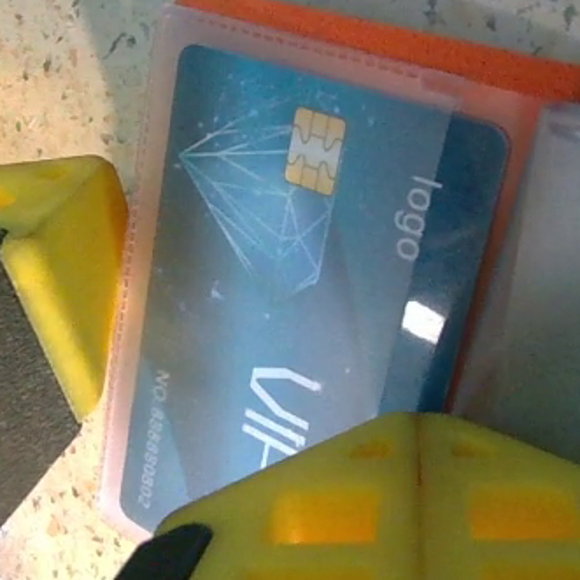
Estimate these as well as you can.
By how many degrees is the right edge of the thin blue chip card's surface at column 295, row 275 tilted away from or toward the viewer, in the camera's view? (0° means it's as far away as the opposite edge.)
Toward by 36°
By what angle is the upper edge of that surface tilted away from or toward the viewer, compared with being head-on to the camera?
Toward by 16°
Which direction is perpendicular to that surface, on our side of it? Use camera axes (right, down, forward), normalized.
x=-0.58, y=0.24, z=-0.78
